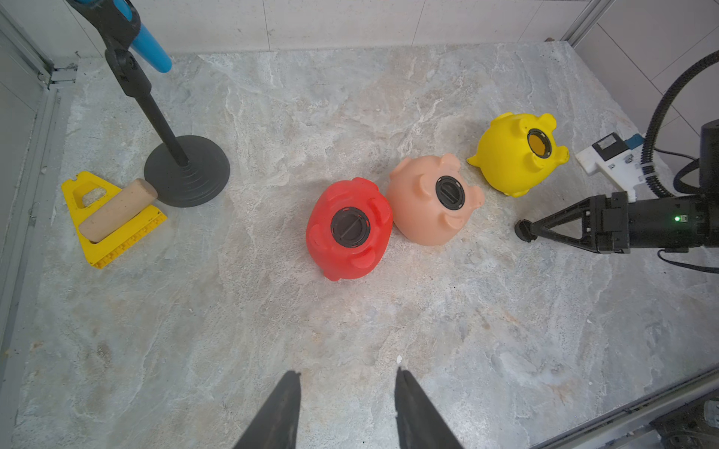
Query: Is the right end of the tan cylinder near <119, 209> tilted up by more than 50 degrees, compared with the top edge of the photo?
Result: No
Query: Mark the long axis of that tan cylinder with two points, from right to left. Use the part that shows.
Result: <149, 184> and <84, 237>
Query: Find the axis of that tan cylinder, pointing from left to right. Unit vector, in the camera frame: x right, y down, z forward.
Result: (0.74, -0.65, 0.18)
